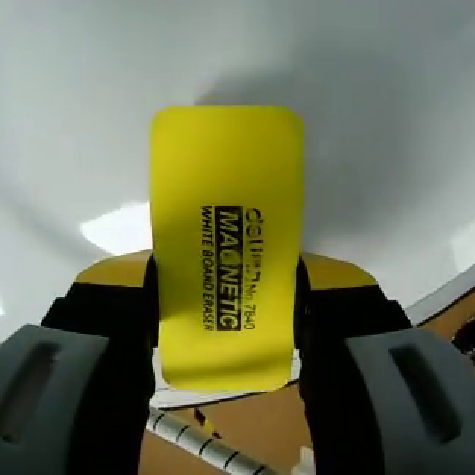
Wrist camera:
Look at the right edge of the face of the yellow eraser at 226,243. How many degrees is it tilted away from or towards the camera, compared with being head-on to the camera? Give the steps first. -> Normal (right, down, forward): (0.04, 0.21, -0.98)
Result: 1° away
